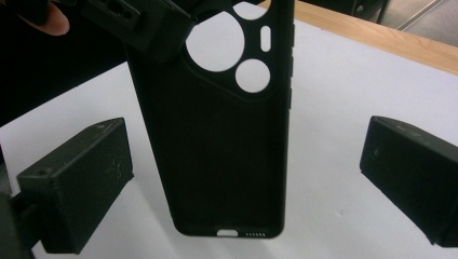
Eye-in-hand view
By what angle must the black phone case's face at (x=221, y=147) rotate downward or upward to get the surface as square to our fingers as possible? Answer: turn it 8° upward
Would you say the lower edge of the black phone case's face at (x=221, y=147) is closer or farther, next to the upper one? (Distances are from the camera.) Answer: farther
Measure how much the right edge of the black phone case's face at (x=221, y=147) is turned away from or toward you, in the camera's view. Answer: 6° toward me
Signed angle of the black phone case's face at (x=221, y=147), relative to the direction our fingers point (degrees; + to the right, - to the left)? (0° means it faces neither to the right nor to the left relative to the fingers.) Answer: -4
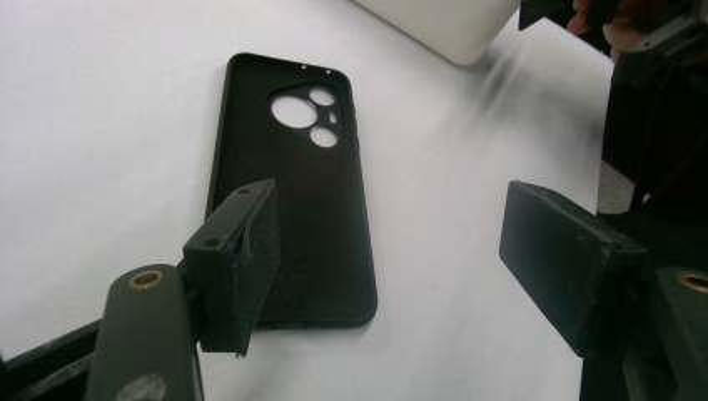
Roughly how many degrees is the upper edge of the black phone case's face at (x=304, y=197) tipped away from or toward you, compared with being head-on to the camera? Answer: 34° away from me
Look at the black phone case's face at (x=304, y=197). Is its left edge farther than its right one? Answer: no
